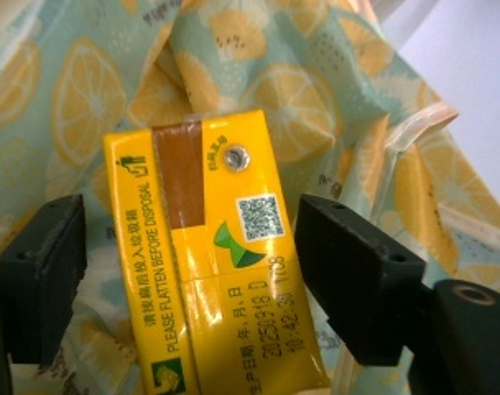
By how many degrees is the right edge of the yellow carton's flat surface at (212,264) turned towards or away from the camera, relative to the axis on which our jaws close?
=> away from the camera by 4°
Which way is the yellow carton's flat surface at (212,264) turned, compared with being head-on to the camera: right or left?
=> right
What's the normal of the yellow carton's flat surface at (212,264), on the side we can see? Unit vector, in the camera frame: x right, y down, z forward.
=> x=0.31, y=-0.09, z=-0.94
